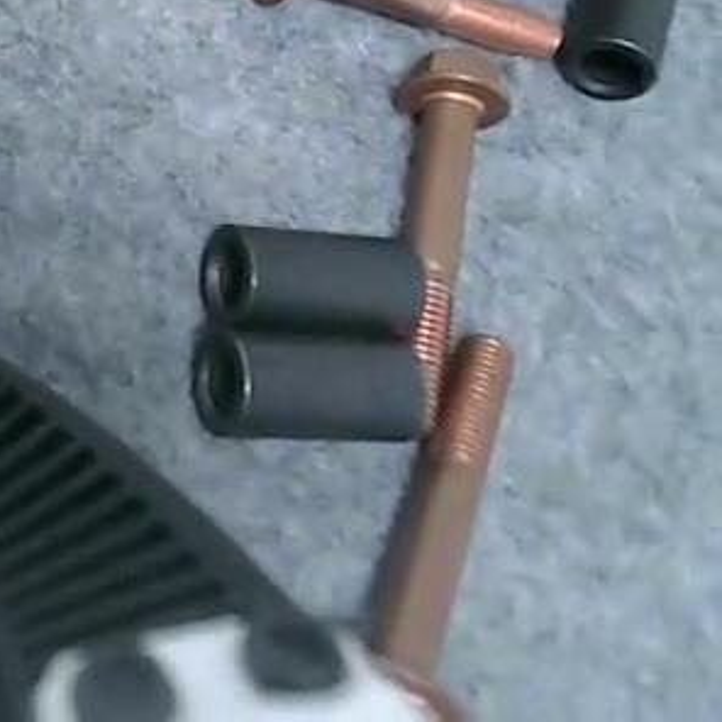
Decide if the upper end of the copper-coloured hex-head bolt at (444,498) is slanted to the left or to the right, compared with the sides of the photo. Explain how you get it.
Ends: upper (493,337); lower (392,667)
Result: Right.
